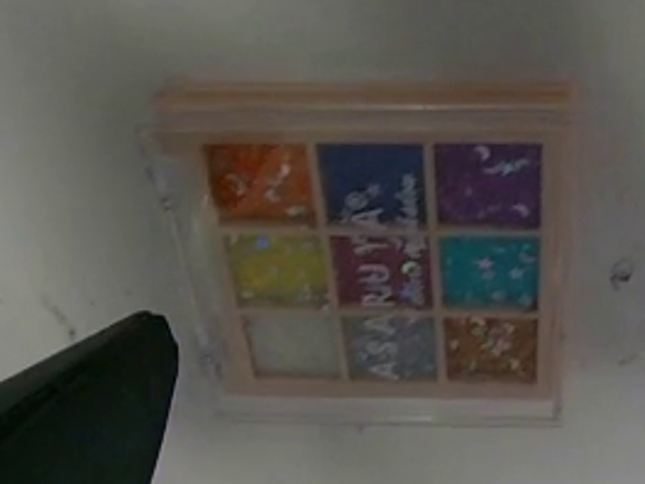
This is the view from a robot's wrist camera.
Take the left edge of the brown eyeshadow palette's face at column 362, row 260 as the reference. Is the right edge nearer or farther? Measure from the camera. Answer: Nearer
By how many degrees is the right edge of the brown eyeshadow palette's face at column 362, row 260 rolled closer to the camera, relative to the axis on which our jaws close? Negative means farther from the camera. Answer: 4
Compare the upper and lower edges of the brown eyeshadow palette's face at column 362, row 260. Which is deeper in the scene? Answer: Lower
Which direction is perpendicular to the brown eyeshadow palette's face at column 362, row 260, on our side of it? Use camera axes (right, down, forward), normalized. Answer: x=-0.19, y=0.64, z=-0.74
